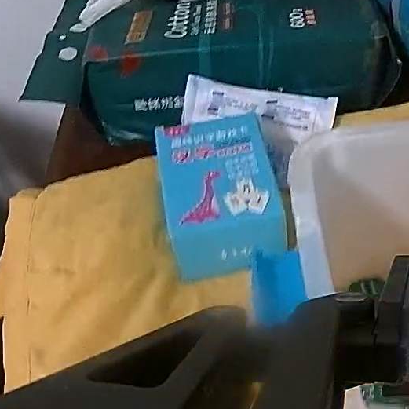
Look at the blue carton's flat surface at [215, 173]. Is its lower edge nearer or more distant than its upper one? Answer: Nearer.
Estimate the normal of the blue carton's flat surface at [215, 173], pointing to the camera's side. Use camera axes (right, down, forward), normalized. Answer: [-0.15, -0.58, -0.80]
